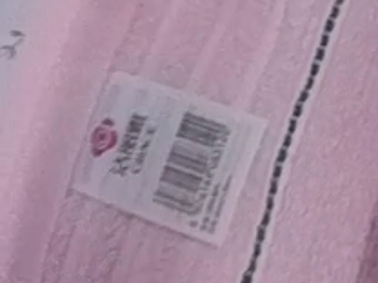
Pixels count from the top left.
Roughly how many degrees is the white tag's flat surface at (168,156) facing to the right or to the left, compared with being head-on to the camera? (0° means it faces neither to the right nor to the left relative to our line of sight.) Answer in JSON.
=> {"direction": "left", "degrees": 29}
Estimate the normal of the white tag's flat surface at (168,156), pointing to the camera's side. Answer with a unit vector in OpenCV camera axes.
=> (-0.44, -0.24, -0.87)
